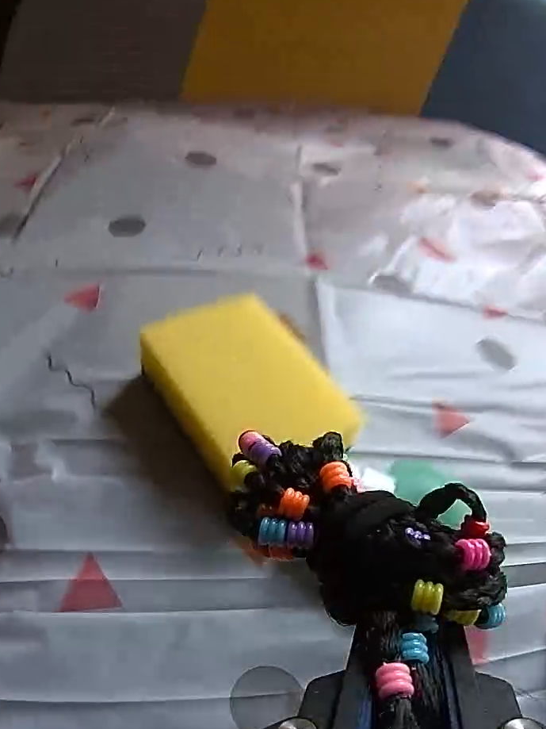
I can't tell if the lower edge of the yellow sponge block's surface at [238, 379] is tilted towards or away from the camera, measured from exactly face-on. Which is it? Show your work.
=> Normal (right, down, forward): (0.18, -0.68, -0.71)
Result: Towards
